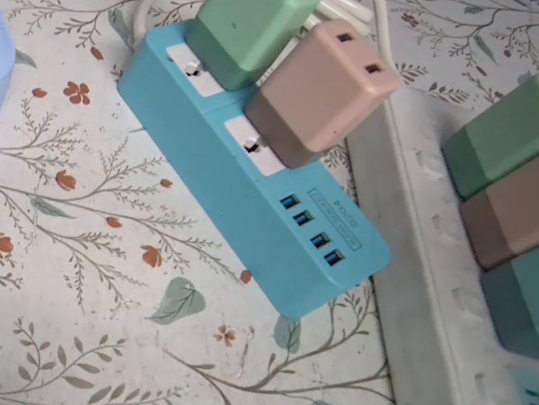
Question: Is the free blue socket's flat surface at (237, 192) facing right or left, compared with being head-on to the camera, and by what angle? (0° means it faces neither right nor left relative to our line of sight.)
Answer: 33 deg left.

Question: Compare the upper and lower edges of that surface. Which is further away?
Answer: Lower.

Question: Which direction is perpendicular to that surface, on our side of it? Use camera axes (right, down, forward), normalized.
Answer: x=-0.49, y=0.23, z=-0.84

